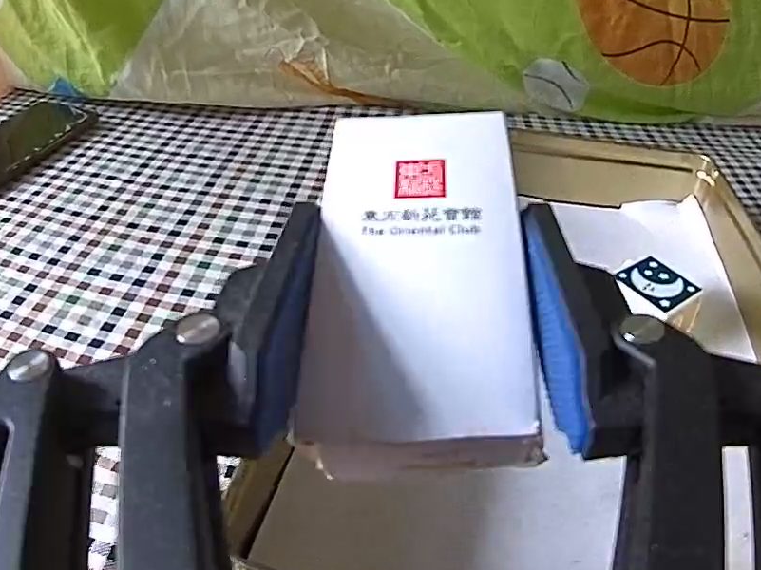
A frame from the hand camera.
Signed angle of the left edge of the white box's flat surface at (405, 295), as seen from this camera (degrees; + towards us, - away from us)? -3
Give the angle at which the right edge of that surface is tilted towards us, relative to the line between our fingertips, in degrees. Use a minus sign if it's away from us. 3
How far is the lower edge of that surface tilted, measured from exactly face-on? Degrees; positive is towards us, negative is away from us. 28
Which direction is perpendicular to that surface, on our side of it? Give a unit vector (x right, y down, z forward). x=-0.08, y=-0.48, z=-0.87
